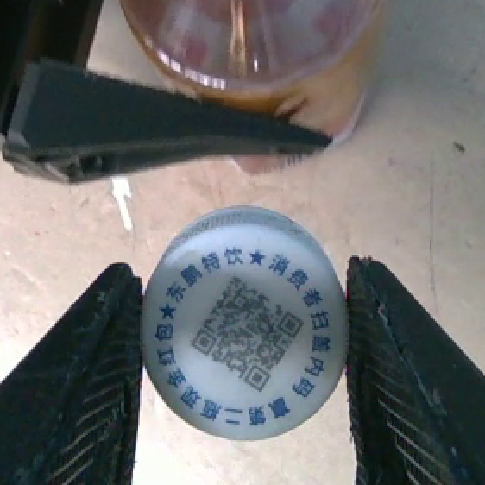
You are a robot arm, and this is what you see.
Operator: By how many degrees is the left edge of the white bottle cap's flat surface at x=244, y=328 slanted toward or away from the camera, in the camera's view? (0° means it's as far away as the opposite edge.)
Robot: toward by 2 degrees
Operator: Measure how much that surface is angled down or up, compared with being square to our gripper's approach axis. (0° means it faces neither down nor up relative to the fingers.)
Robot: up by 30 degrees
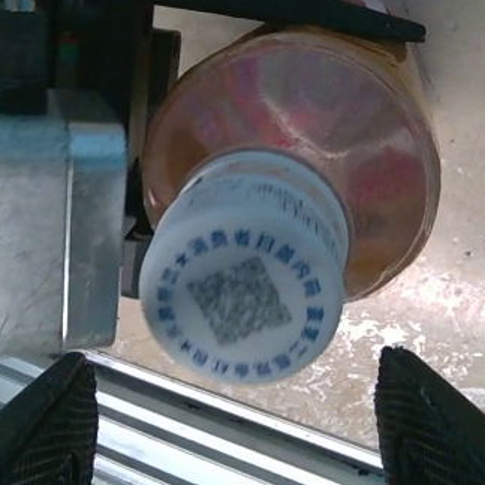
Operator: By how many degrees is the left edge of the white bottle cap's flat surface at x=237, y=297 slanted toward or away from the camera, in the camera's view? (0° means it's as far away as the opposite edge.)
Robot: away by 4 degrees
